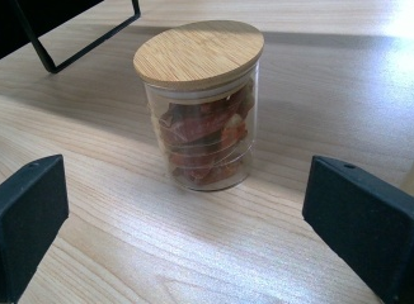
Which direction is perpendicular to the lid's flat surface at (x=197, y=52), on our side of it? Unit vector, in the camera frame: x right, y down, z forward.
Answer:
[-0.09, -0.70, -0.71]
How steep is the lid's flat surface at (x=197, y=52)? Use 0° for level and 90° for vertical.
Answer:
1°
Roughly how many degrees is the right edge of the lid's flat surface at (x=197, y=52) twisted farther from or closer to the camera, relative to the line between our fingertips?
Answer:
closer to the camera by 12°
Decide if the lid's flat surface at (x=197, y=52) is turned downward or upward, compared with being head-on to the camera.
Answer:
upward
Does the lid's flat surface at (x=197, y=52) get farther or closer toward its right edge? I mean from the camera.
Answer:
closer
